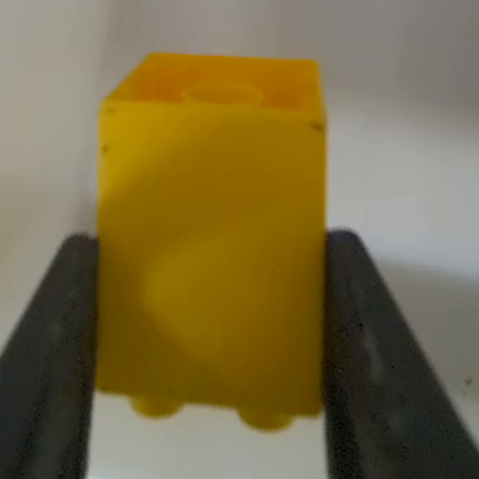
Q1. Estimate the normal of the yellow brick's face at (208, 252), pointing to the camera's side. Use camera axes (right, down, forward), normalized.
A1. x=-0.06, y=0.34, z=-0.94

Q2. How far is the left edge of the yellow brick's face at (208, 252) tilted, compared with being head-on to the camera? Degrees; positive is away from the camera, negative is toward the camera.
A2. 6

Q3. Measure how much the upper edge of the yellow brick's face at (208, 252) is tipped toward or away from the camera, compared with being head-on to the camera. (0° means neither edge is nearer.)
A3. 21° toward.

